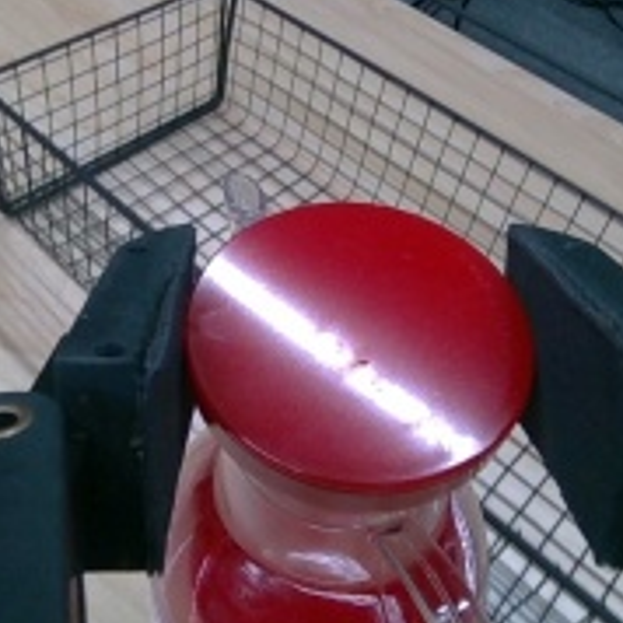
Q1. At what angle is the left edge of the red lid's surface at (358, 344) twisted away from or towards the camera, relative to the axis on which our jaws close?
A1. Towards the camera by 2°

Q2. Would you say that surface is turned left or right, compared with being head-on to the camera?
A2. Right

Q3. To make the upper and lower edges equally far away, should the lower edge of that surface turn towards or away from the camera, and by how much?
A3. Turn it away from the camera by 34°

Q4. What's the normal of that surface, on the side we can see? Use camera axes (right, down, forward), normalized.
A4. (0.07, -0.58, -0.81)

